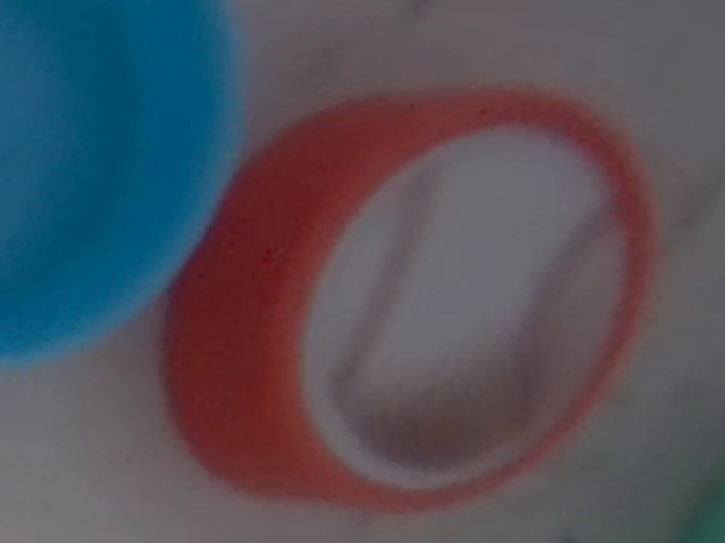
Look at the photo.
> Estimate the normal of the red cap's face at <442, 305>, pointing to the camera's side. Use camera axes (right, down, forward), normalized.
x=0.72, y=0.08, z=-0.69
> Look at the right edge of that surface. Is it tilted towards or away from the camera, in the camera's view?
Away.
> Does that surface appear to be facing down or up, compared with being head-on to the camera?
Down.
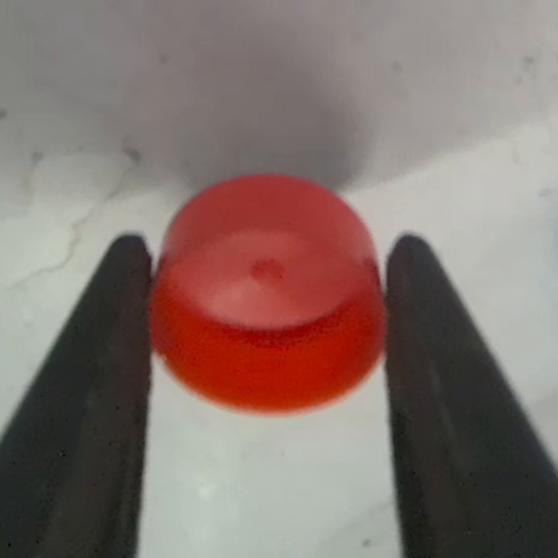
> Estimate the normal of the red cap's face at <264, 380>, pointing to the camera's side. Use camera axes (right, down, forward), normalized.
x=-0.03, y=0.56, z=-0.83
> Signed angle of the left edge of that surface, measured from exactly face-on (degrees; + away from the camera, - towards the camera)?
3
